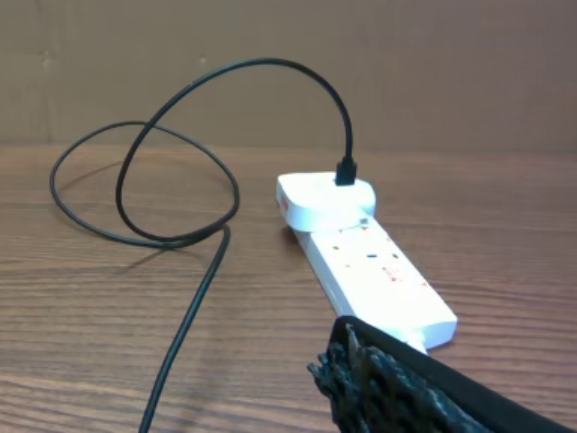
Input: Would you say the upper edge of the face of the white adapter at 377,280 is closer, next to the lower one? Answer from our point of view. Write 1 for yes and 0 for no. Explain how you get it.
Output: Normal (right, down, forward): (0.14, -0.83, -0.54)
Result: 0
